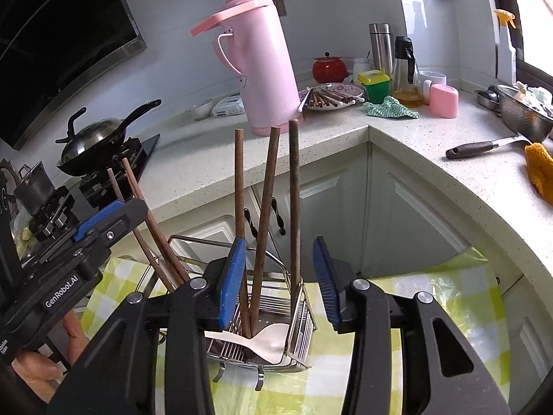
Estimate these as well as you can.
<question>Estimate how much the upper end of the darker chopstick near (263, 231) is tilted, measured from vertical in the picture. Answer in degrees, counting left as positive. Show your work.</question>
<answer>Ends: upper (276, 126); lower (251, 335)
Result: -7</answer>
